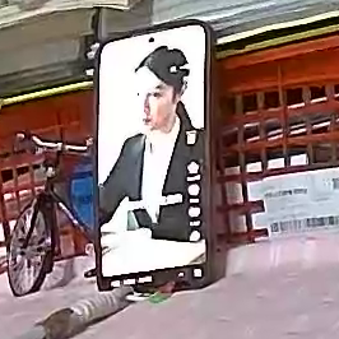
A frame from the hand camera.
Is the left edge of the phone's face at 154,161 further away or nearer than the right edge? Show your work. Normal (right, down, forward): x=-0.40, y=-0.10, z=-0.91
Result: further away
